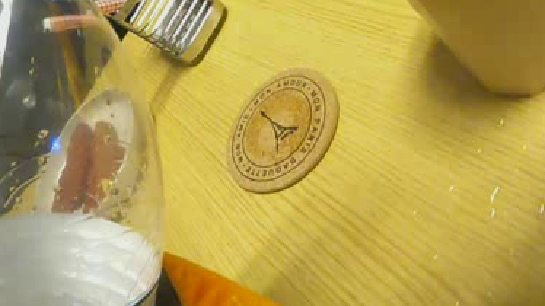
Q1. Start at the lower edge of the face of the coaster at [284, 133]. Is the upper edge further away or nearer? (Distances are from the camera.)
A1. Further away.

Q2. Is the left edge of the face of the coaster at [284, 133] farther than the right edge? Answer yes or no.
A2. Yes.

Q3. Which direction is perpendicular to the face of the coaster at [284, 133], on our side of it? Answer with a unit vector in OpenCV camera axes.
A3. (-0.59, -0.42, -0.69)

